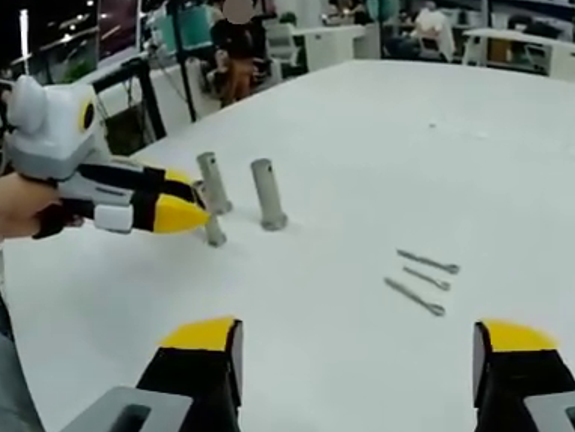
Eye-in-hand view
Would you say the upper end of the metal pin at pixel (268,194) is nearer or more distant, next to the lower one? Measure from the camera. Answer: nearer
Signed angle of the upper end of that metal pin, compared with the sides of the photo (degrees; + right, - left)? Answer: -13
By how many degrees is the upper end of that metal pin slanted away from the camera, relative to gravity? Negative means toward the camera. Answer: 2
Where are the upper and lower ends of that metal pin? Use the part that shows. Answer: (260,159) and (276,230)
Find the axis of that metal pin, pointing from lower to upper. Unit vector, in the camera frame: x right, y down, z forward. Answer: x=-0.18, y=-0.82, z=-0.54
